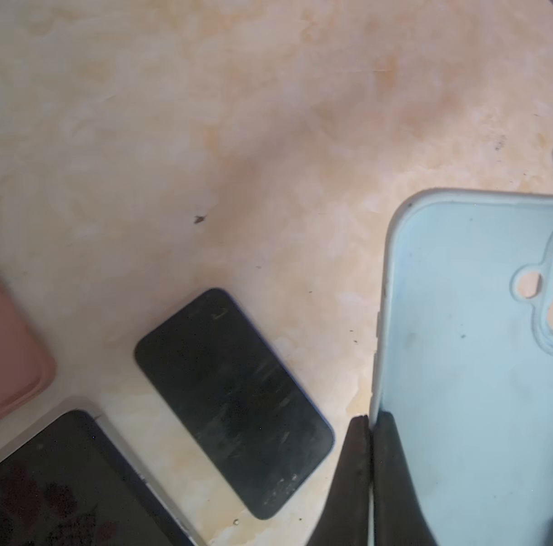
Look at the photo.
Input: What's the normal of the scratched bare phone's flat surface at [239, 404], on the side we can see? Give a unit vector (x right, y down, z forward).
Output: [-0.01, -0.19, -0.98]
